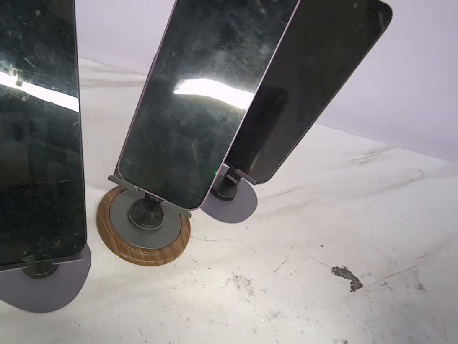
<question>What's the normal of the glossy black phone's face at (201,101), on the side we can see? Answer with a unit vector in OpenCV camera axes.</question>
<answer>x=0.14, y=0.06, z=-0.99</answer>
